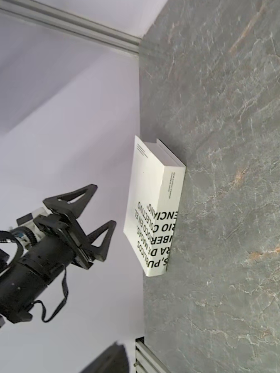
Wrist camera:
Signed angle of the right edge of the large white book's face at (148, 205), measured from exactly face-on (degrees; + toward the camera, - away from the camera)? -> 70
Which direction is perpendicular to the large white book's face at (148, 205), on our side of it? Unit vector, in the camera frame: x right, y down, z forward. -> [-0.95, 0.01, -0.32]
